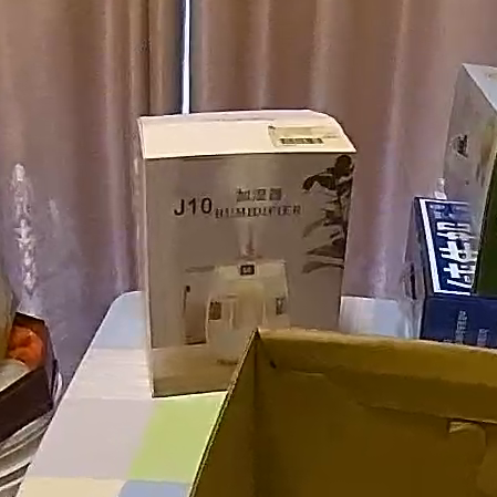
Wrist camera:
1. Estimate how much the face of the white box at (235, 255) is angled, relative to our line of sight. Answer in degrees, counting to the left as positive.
-7
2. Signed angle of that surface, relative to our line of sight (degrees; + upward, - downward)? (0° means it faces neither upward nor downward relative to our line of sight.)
-21
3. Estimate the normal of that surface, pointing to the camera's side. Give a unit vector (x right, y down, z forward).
[0.13, 0.35, -0.93]
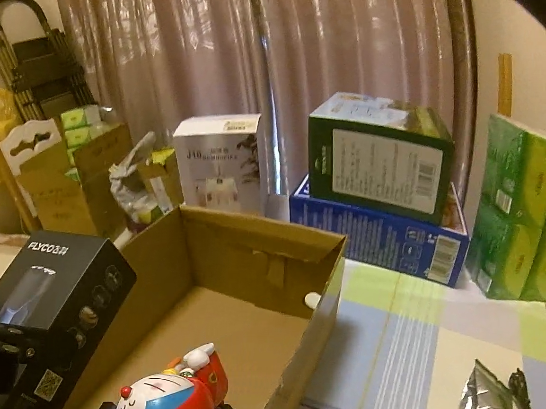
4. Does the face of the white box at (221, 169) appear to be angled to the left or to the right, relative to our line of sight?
To the left.
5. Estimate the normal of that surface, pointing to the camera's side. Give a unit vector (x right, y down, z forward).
[-0.09, 0.44, -0.90]
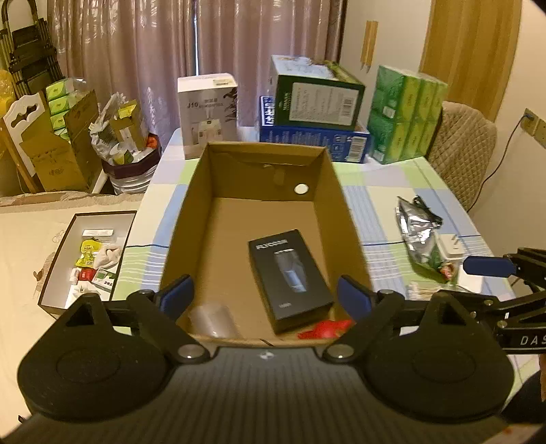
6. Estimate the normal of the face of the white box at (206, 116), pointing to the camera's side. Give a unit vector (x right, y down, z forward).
[0.31, 0.71, -0.64]
